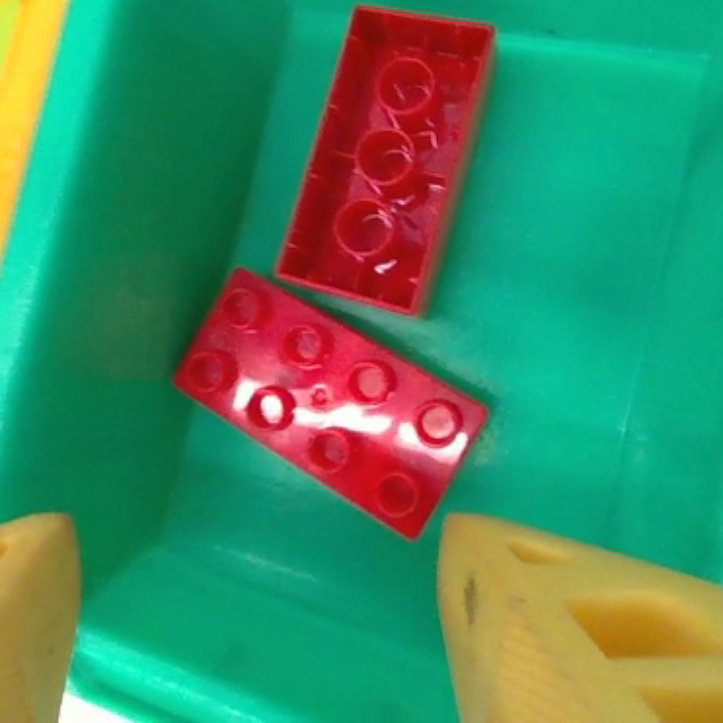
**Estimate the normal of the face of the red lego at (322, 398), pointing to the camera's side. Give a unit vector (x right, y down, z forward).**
x=-0.14, y=0.04, z=-0.99

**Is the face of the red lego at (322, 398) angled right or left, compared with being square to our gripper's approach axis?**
Left

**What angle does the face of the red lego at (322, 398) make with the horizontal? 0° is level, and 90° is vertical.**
3 degrees

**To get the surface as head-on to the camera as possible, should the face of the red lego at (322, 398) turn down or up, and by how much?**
Turn it up by 5 degrees

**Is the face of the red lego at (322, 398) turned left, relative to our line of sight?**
Yes

